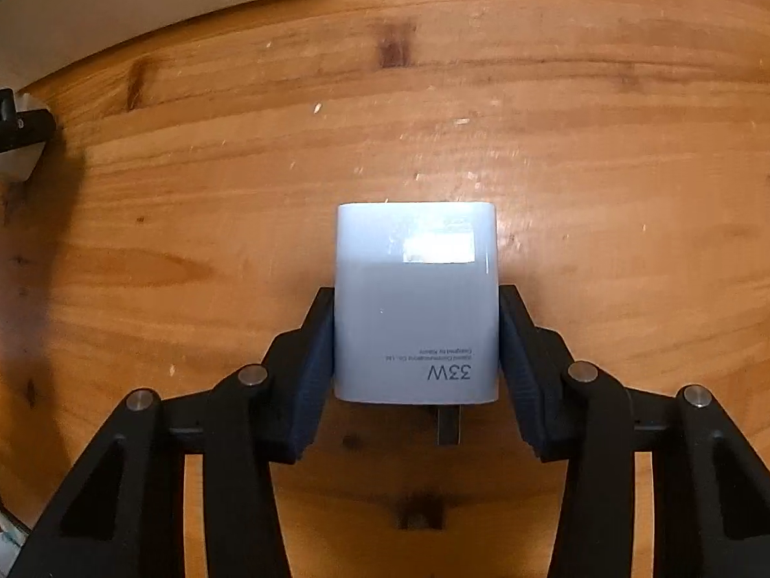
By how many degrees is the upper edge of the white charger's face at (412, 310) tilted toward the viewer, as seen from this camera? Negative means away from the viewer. 4
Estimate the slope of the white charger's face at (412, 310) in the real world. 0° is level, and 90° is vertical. 1°
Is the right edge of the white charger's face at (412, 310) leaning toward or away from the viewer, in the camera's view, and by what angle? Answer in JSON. {"direction": "toward", "degrees": 5}
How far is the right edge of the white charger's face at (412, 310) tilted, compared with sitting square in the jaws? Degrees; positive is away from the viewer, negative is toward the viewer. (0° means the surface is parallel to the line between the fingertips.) -4
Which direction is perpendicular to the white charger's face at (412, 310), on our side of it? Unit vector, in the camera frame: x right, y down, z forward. x=-0.15, y=0.02, z=-0.99
